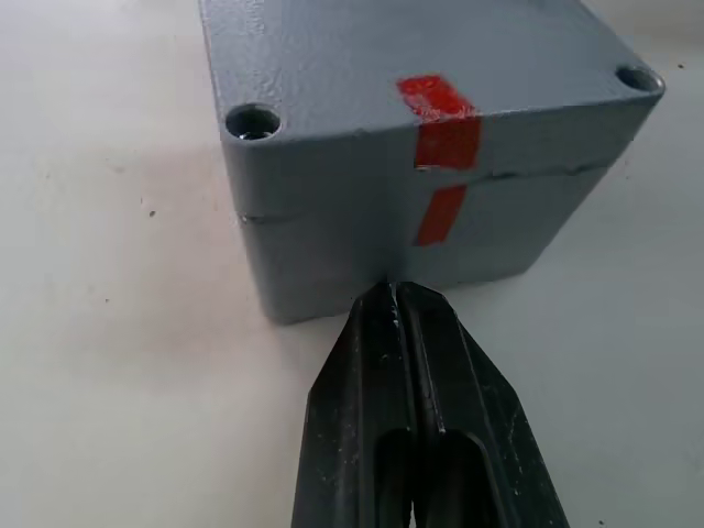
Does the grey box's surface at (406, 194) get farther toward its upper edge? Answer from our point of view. no
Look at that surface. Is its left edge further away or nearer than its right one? nearer
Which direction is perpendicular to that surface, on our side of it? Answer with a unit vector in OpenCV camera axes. (0.22, 0.81, -0.55)
